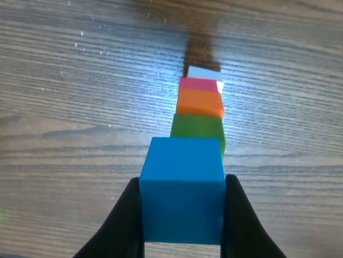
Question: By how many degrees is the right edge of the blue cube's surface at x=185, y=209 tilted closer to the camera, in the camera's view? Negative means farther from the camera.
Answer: 1

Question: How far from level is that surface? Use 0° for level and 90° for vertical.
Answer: 9 degrees

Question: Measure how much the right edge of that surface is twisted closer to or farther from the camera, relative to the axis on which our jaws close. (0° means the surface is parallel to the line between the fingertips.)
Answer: Closer to the camera by 2 degrees

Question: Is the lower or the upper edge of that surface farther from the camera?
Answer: The lower edge

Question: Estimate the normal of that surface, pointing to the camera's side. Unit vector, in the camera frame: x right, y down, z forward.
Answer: [-0.07, 0.31, -0.95]

